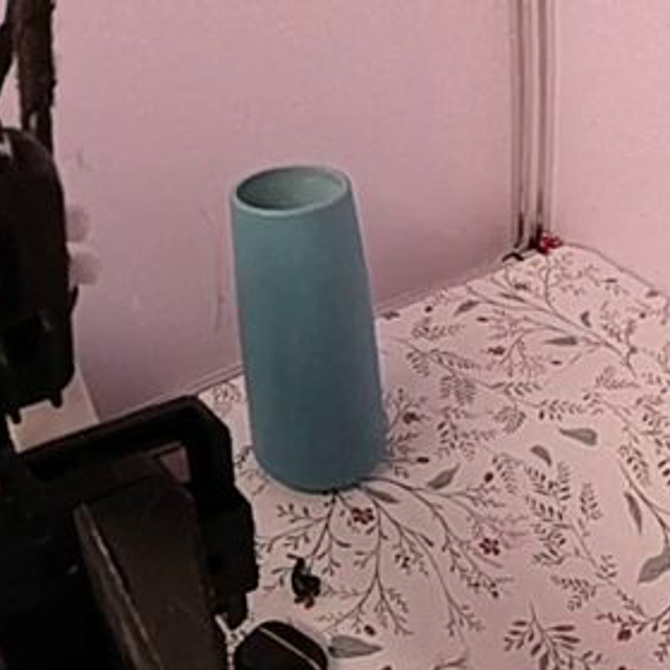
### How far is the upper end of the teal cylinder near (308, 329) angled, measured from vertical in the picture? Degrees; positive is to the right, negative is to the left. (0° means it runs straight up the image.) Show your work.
Ends: upper (283, 167); lower (329, 491)
Result: -8

